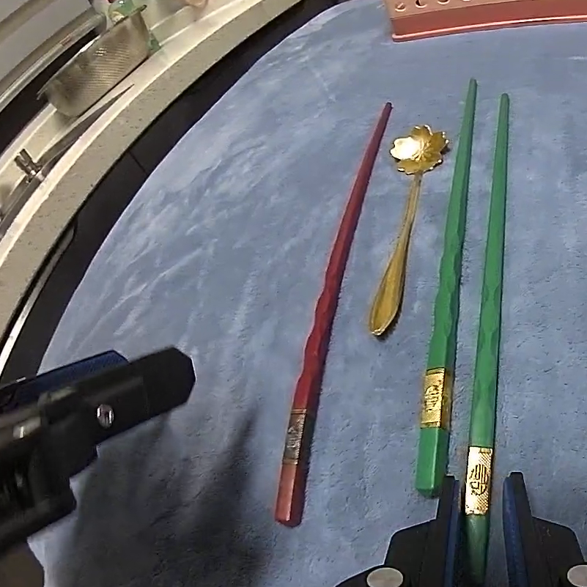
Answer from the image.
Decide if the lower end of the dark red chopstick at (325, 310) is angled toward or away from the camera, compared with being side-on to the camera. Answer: toward
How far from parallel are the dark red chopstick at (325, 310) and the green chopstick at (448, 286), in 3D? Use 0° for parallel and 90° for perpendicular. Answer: 1 deg
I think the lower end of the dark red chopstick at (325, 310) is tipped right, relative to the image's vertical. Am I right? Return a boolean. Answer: false
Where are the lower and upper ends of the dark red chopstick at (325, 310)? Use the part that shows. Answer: (286, 525) and (389, 103)
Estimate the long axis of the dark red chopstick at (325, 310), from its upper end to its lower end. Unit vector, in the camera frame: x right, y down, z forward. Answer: x=-0.24, y=0.80, z=-0.55
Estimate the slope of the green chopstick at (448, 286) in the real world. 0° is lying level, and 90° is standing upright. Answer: 2 deg
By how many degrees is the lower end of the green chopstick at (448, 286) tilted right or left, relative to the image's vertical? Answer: 6 deg left
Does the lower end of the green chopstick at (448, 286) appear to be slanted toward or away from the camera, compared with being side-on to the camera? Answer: toward
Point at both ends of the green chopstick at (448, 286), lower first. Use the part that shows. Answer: (428, 496) and (473, 79)
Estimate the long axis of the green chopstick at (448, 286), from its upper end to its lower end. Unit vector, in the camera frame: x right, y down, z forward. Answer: x=-0.26, y=0.79, z=-0.56
